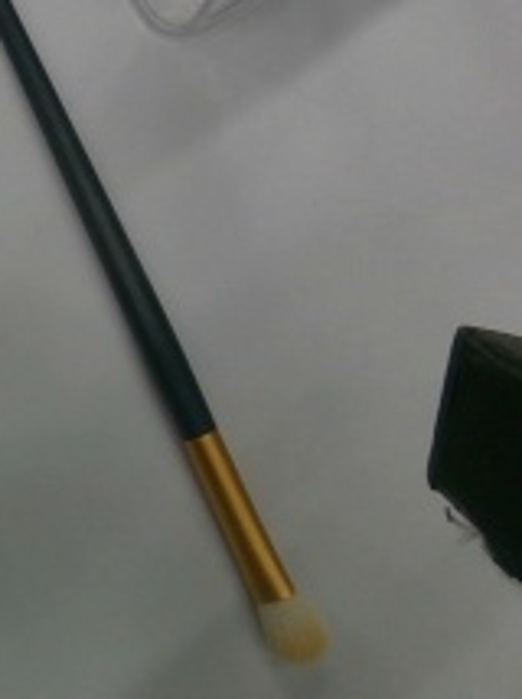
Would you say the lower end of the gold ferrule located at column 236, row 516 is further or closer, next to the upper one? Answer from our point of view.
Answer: further
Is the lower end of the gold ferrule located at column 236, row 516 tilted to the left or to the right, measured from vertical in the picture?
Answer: right
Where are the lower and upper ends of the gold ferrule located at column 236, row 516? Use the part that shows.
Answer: column 277, row 601 and column 198, row 437
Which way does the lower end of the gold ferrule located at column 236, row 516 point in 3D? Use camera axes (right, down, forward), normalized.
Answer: (0.41, 0.90, 0.14)
